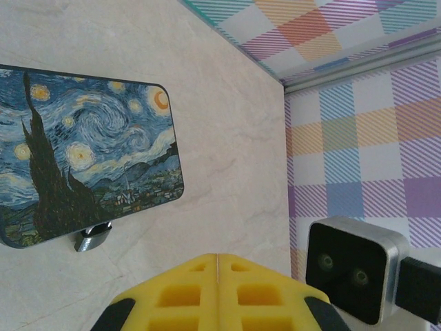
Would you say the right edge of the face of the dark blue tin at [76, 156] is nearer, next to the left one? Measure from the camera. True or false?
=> False
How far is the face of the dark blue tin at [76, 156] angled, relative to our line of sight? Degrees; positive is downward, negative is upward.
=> -8
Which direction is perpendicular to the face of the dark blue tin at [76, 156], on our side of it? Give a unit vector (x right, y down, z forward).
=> (0.79, -0.10, -0.61)
